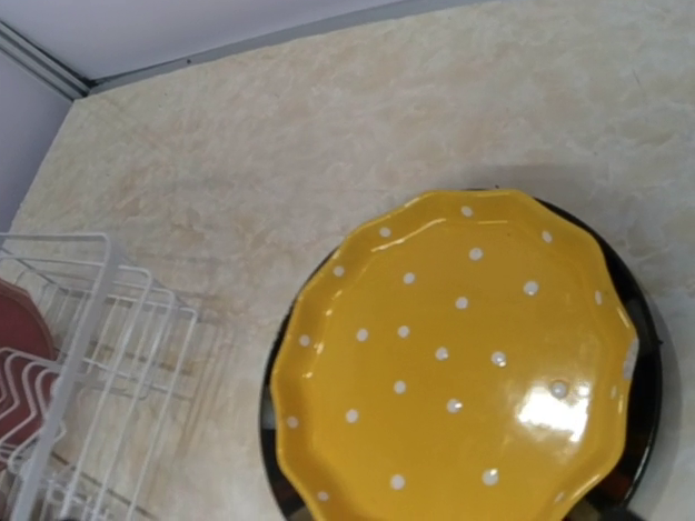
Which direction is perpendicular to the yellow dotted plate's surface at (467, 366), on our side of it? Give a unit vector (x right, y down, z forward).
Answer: x=-0.55, y=-0.38, z=-0.74
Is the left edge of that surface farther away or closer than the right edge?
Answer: farther away
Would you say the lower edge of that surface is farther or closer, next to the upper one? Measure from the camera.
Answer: closer
